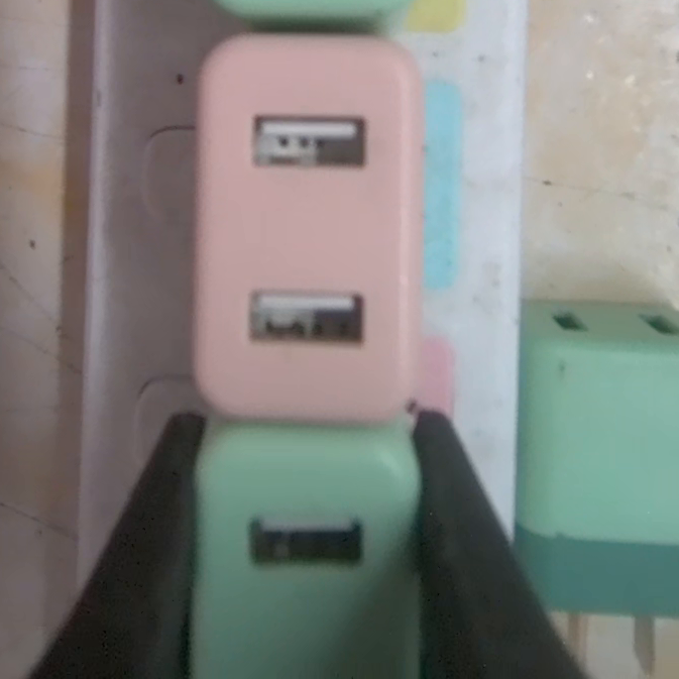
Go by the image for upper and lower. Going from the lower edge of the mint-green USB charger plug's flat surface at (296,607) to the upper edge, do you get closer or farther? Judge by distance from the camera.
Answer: Closer
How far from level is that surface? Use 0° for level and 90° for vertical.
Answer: 3°
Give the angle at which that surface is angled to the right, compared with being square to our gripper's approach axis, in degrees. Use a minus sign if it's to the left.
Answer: -1
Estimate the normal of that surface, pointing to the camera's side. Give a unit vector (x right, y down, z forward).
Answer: (0.04, 0.33, -0.94)
